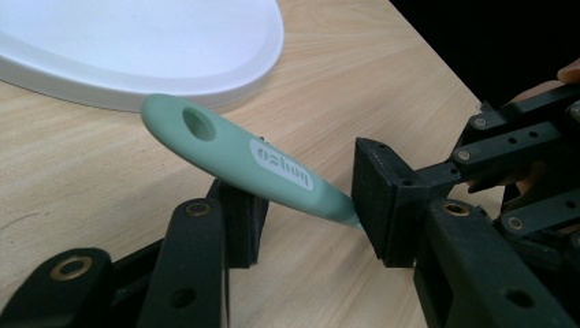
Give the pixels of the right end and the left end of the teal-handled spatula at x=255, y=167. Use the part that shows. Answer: x=363, y=222 and x=140, y=108
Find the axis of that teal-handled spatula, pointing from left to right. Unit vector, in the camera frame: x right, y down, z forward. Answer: (0.72, 0.41, 0.56)
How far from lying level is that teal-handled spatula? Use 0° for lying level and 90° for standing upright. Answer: 13 deg.
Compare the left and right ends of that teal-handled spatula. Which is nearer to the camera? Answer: Left.
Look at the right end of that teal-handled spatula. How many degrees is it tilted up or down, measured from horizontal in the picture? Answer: Down by 27 deg.
